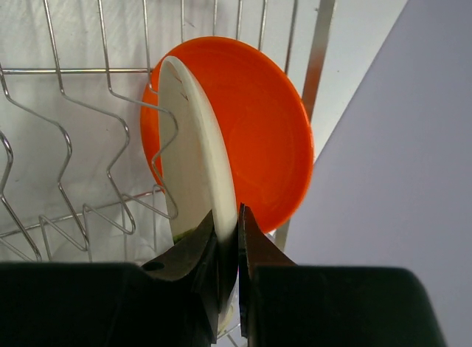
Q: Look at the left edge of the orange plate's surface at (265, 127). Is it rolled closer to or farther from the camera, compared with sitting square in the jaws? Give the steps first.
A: Normal (right, down, forward): x=-0.54, y=0.35, z=-0.76
Line between the fingertips: x=1.00, y=0.00, z=-0.03
Result: farther from the camera
